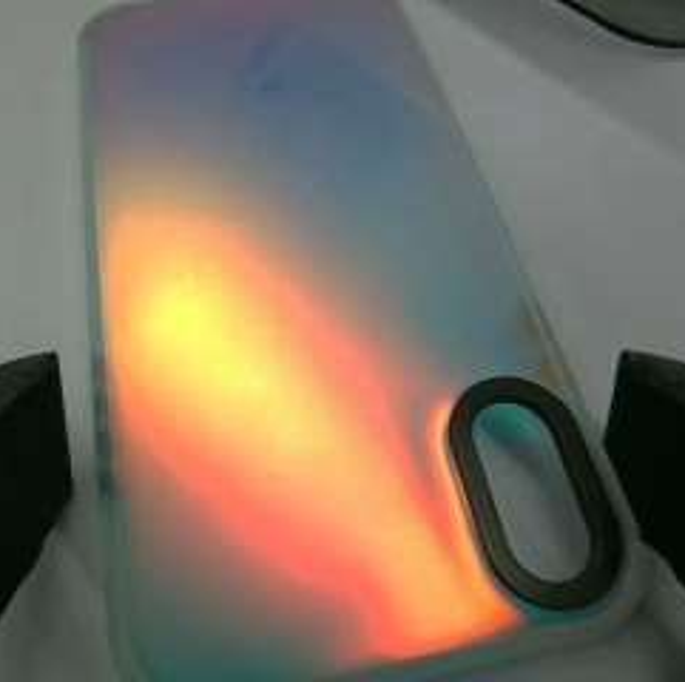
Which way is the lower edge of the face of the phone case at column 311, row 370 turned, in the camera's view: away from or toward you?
toward
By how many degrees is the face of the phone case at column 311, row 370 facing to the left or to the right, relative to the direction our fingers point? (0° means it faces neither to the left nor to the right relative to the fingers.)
left by 4 degrees
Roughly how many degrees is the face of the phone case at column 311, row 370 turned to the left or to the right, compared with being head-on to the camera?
right by 1 degree
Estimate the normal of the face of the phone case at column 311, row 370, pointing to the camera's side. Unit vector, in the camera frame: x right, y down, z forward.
[0.05, -0.45, -0.89]
